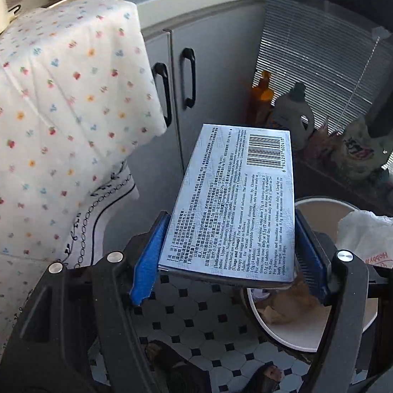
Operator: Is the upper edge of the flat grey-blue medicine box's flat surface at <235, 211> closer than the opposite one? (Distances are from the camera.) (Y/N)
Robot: N
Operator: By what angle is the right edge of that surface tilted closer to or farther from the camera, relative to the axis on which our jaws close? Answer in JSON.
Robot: {"direction": "closer", "degrees": 2}
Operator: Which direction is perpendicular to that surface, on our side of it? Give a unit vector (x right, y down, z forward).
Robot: (-0.14, -0.54, -0.83)
